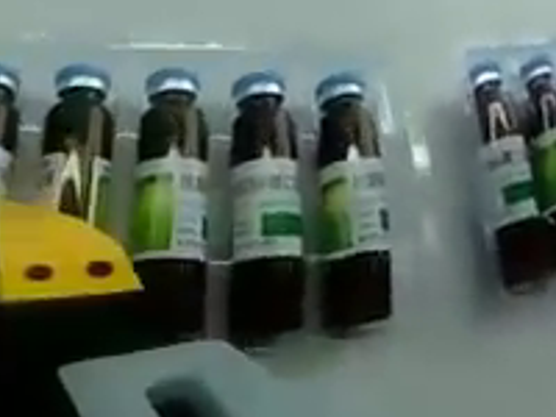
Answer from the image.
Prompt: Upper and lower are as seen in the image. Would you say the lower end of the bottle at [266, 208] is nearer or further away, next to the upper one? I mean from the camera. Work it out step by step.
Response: Ends: lower [264, 342]; upper [258, 73]
Axis, upper to lower (right, down, forward): x=0.08, y=0.97, z=-0.24
Result: Nearer

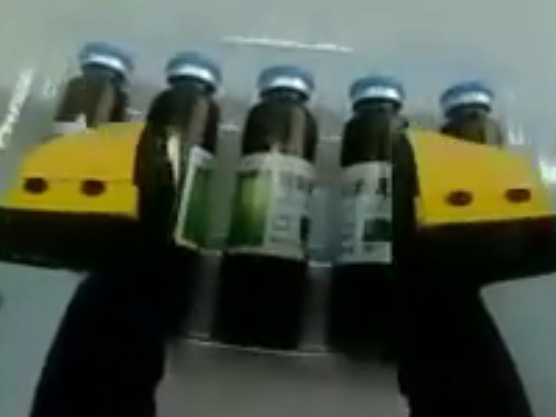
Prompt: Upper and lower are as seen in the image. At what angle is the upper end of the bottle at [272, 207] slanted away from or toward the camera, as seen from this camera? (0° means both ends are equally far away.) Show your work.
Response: Ends: upper [288, 67]; lower [255, 345]
Axis, lower to upper (right, down, forward): x=0.10, y=-0.89, z=0.45
Result: 29 deg away

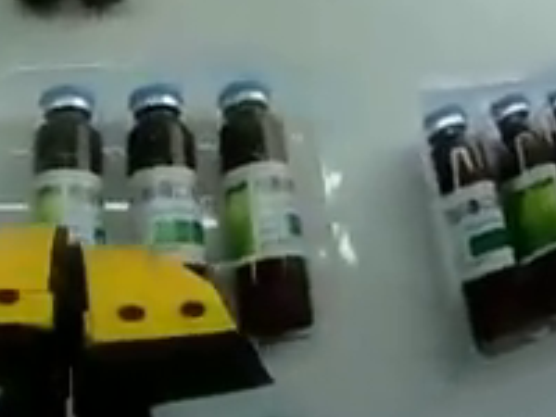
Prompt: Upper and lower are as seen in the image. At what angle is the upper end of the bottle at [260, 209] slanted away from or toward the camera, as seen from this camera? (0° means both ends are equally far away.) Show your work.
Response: Ends: upper [242, 80]; lower [272, 338]
Axis, lower to upper (right, down, forward): x=-0.15, y=-0.92, z=0.35
Result: 22 deg away

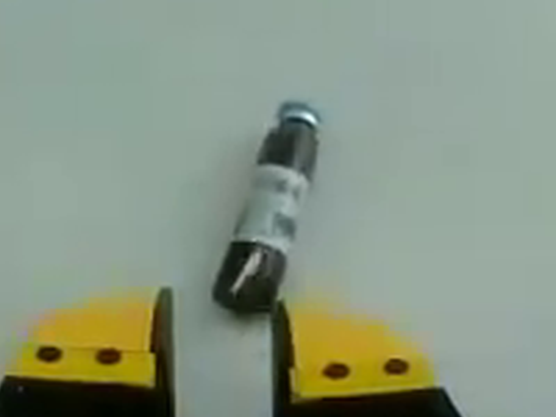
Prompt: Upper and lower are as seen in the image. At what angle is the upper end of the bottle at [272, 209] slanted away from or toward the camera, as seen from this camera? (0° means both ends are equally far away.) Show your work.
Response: Ends: upper [304, 104]; lower [237, 313]
Axis, lower to upper (right, down, forward): x=0.27, y=-0.88, z=0.38
Result: 23 deg away

